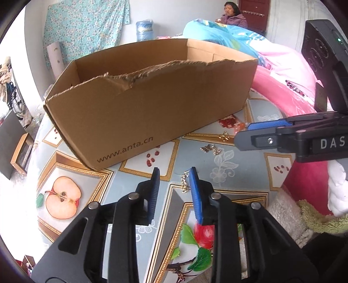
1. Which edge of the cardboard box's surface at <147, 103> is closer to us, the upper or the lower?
Upper
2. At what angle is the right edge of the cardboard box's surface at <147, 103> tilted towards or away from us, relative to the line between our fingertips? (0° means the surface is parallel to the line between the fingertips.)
31 degrees away
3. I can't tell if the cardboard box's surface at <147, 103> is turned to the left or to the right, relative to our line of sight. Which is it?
Right
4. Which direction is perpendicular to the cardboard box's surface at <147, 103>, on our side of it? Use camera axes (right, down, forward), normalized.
x=0.51, y=0.68, z=-0.52
